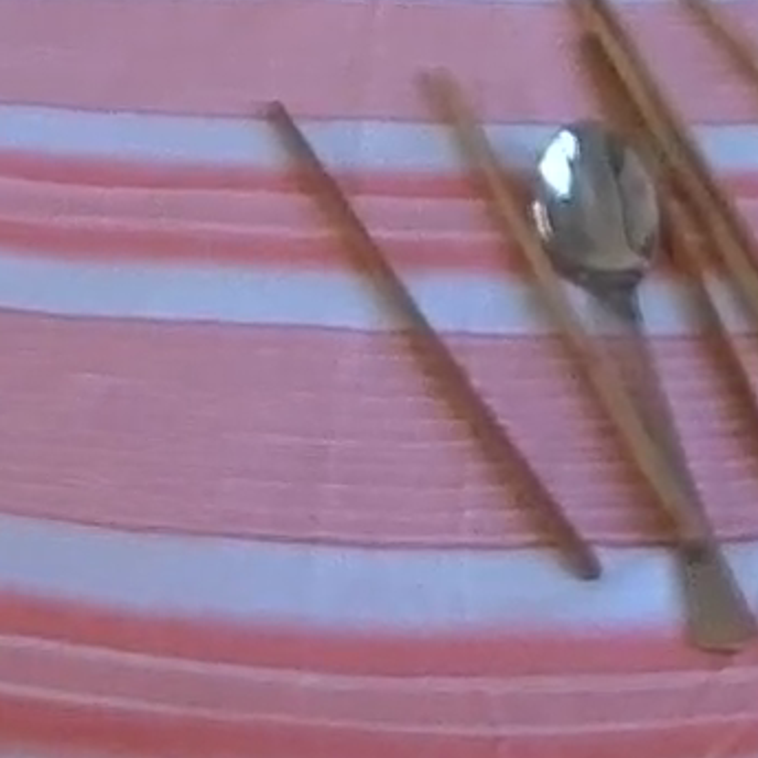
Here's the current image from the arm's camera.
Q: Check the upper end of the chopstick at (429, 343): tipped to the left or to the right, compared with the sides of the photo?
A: to the left
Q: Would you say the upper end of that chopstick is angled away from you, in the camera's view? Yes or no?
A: yes
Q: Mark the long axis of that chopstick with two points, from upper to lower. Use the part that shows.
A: (270, 100) and (597, 577)
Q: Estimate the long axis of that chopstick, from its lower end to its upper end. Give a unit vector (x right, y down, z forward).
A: [-0.41, -0.68, 0.61]
